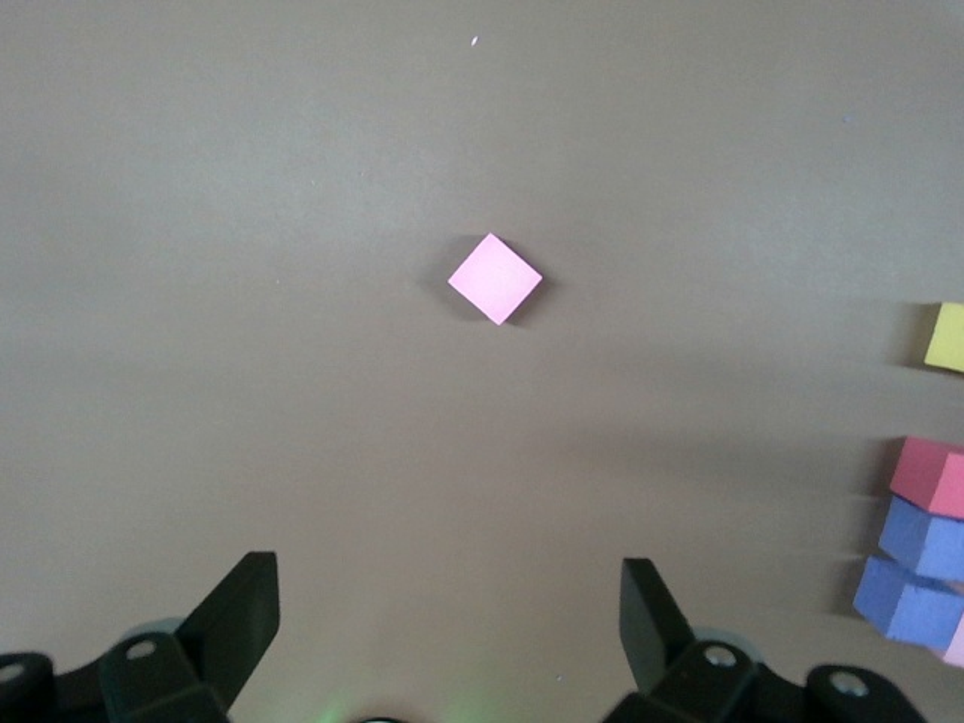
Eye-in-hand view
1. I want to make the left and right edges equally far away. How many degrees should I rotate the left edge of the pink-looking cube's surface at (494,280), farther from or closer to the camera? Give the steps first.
Normal (right, down, forward): x=-0.05, y=0.17, z=-0.98
Result: turn it 2 deg closer to the camera
